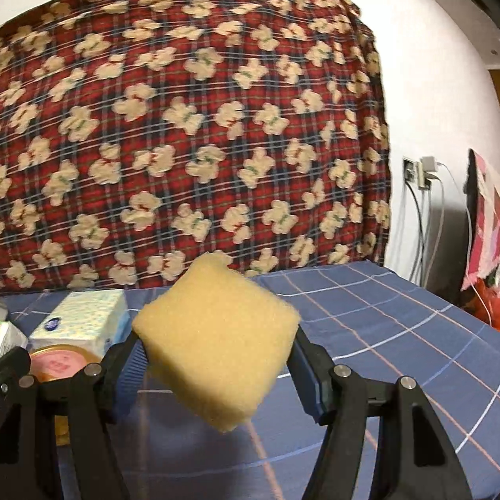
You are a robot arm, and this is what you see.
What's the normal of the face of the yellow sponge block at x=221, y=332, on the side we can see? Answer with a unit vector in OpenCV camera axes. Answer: x=0.12, y=-0.70, z=-0.70
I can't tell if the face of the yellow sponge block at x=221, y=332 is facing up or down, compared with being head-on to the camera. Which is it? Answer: up
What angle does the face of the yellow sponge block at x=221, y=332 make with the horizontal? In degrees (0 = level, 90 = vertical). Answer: 30 degrees
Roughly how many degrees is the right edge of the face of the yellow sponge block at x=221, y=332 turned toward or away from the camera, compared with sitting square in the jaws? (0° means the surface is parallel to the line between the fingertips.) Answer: away by 1 degree
